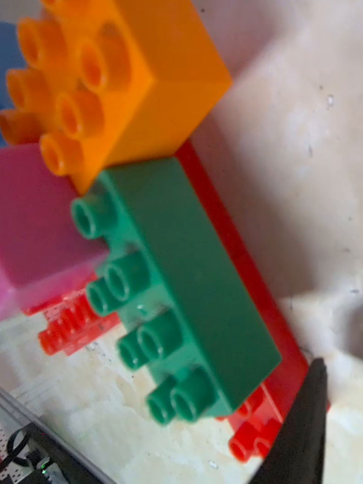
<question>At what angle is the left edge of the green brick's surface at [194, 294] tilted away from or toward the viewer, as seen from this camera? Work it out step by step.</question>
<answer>Normal (right, down, forward): x=0.26, y=-0.26, z=-0.93
Result: 17° toward.</answer>
